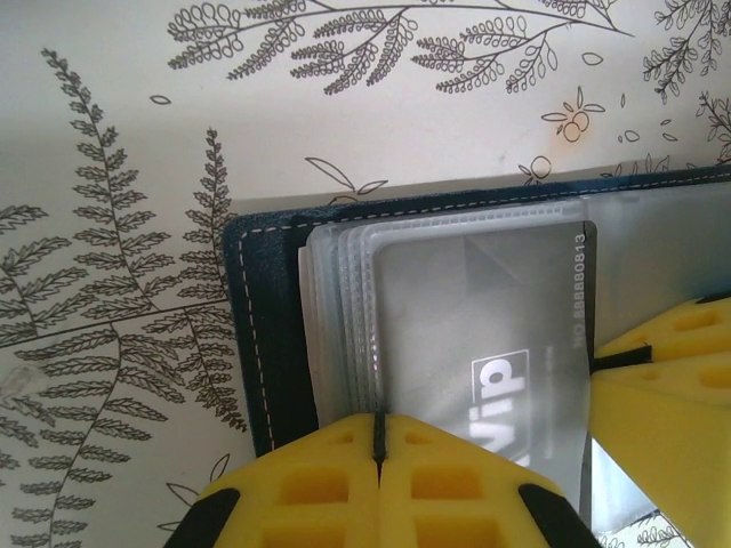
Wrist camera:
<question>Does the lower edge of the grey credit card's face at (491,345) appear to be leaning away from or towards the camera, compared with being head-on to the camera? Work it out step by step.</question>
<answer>Normal (right, down, forward): x=0.30, y=0.10, z=-0.95
Result: Away.</answer>
